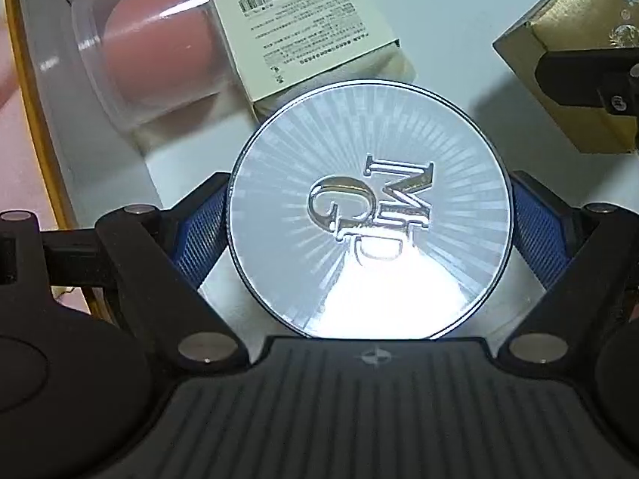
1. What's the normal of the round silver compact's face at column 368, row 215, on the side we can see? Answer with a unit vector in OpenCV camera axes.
[-0.04, -0.19, -0.98]
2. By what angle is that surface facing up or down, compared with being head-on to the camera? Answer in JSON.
{"direction": "up", "degrees": 14}
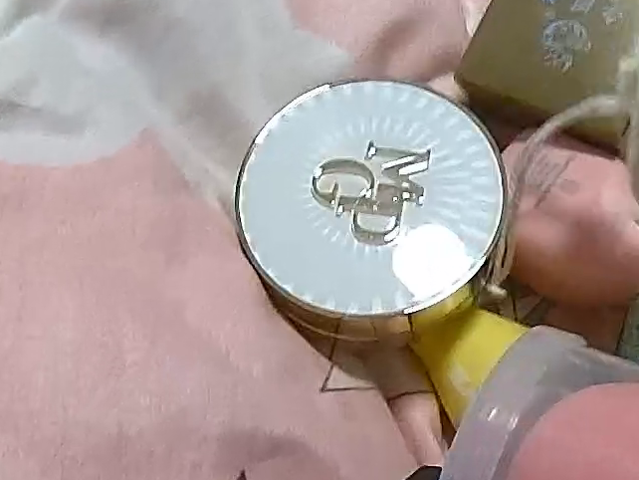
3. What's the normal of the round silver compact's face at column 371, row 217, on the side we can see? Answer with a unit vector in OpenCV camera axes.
[-0.10, -0.44, -0.89]
